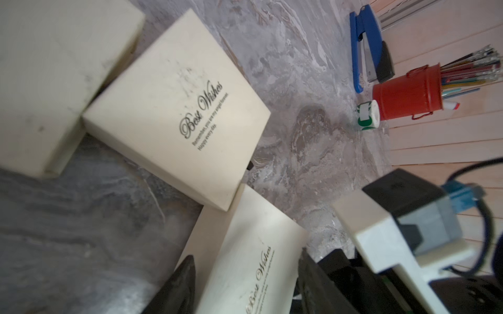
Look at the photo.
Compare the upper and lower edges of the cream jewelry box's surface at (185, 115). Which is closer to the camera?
Lower
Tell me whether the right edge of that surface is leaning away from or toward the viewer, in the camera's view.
Away
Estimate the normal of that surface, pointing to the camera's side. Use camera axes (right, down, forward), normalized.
(0.67, -0.12, -0.73)
